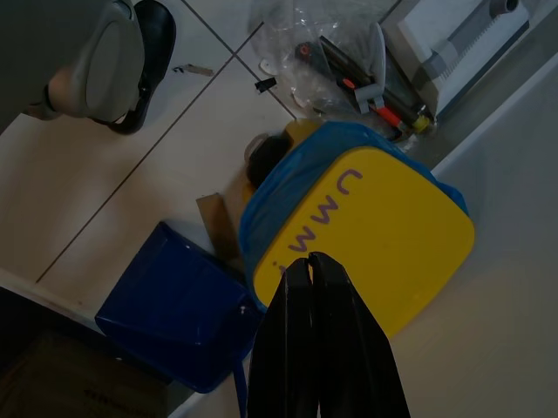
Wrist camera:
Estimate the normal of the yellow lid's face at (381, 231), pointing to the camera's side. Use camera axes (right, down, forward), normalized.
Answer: x=0.15, y=0.41, z=-0.90
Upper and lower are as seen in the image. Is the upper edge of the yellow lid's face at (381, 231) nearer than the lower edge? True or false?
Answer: true
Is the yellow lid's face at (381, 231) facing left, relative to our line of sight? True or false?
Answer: false
